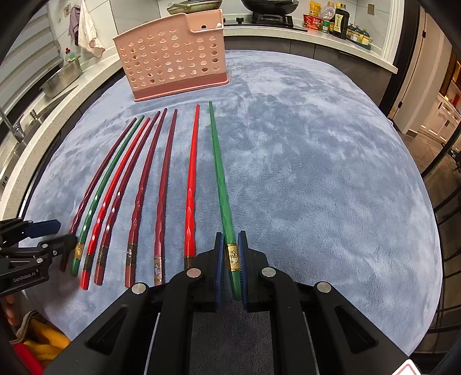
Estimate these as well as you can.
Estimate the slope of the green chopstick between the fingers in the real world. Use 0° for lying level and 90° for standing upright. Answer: 4 deg
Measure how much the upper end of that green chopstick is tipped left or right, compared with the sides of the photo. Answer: left by 9 deg
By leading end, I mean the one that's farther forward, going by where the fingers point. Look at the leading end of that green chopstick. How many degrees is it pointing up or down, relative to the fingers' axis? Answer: up by 41 deg
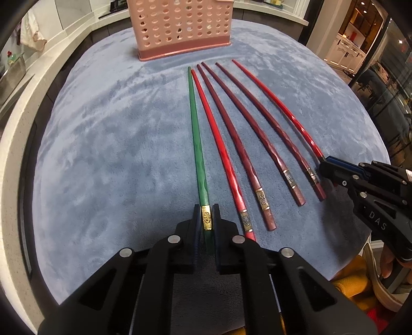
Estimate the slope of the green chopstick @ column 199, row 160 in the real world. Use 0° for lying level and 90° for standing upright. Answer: 2 deg
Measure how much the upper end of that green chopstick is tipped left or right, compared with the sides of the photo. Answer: left by 7 deg
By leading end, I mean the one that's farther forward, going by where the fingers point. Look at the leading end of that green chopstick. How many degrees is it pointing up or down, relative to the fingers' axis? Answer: up by 51 deg
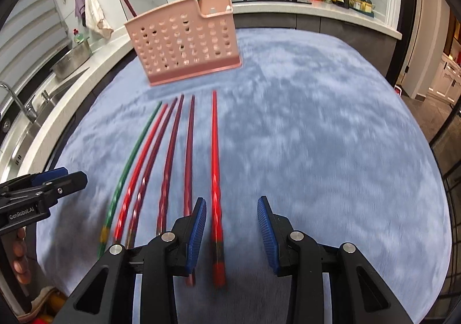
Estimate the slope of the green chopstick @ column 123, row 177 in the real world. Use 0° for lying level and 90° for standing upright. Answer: 0 deg
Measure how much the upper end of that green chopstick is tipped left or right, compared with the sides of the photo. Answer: right by 22 deg
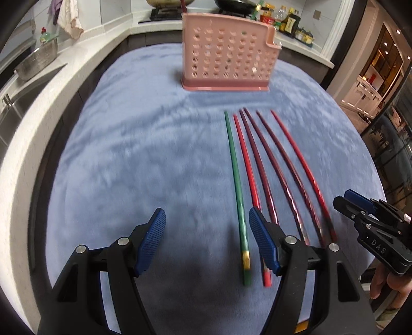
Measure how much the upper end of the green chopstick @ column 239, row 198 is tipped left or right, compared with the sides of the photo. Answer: left by 7 deg
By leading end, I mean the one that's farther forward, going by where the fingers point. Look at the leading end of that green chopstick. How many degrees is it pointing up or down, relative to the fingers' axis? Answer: up by 46 deg
